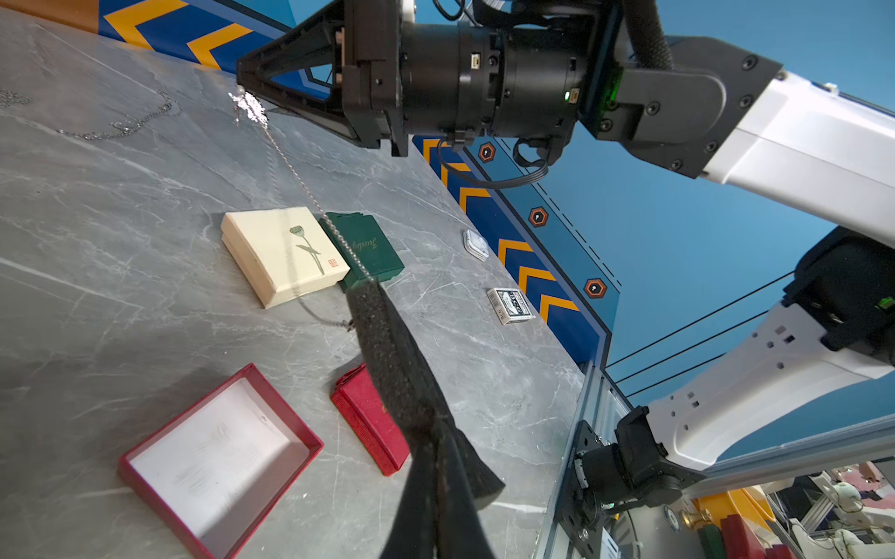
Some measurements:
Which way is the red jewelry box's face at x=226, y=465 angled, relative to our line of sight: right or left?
right

